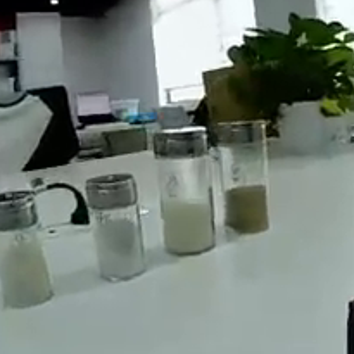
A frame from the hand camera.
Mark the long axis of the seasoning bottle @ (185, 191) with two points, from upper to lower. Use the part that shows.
(175, 129) and (194, 253)
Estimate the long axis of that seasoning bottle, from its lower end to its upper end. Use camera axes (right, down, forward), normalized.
(-0.15, -0.97, -0.20)
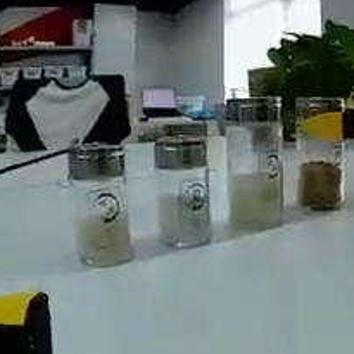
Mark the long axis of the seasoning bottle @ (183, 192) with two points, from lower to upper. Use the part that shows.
(188, 247) and (179, 136)
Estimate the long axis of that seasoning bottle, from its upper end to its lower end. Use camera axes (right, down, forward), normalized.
(0.07, 0.99, 0.12)
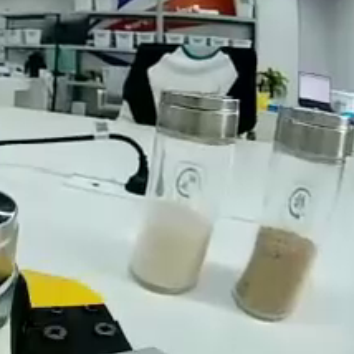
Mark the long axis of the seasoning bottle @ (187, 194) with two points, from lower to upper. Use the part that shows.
(159, 292) and (201, 94)
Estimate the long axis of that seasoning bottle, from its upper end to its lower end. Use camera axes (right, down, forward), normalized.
(-0.16, 0.96, 0.24)
